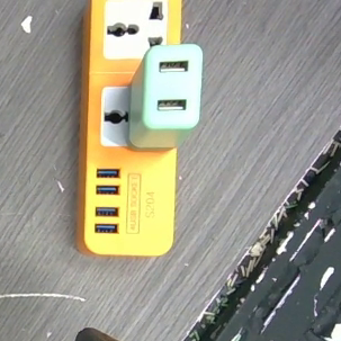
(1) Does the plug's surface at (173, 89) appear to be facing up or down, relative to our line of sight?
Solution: up
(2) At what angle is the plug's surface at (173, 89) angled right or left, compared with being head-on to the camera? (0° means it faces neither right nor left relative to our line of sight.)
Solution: right by 13 deg
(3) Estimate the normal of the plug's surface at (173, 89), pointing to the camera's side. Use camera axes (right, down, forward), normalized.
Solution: [0.23, -0.17, -0.96]
